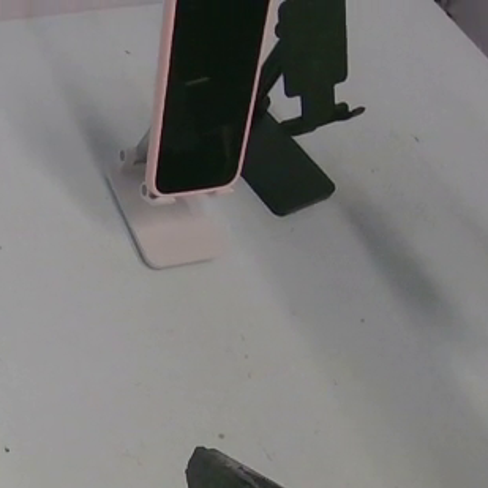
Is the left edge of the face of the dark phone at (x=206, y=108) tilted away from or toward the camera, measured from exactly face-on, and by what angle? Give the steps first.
Normal (right, down, forward): (0.56, 0.40, -0.72)
Result: toward the camera by 33°

